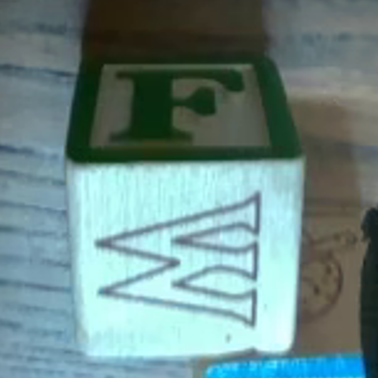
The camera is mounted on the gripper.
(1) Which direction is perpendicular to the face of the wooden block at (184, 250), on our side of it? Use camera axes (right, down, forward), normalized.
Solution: x=0.06, y=0.57, z=-0.82
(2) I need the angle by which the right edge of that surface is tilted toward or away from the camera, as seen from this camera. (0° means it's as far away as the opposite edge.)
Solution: Away by 4 degrees
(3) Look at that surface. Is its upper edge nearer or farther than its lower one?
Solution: Nearer
